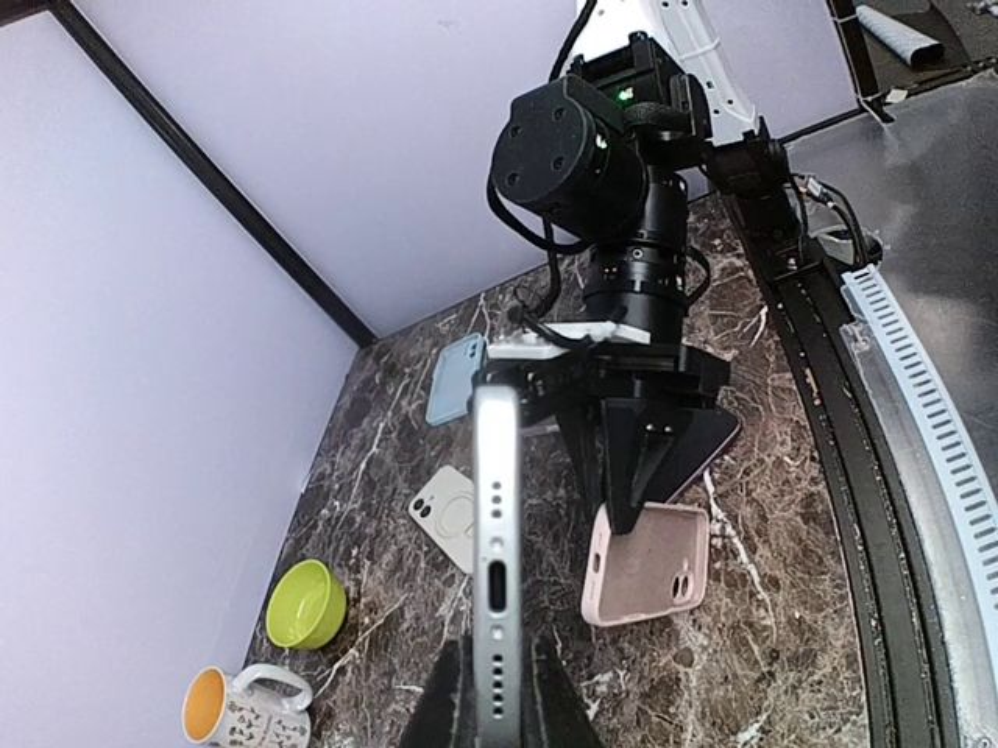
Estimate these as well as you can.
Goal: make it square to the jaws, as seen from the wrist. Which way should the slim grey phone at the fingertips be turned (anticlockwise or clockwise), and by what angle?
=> turn it anticlockwise by 1°
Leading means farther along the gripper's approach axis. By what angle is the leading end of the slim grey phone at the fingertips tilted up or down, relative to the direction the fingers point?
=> up by 49°
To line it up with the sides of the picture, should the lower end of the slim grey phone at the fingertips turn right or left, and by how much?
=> 0°
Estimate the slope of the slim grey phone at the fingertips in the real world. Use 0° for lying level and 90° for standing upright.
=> 25°
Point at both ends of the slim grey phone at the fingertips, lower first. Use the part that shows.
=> x=497, y=747 and x=498, y=385
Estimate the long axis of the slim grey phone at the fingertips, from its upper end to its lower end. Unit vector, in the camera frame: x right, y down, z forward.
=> [0.00, 0.95, -0.31]
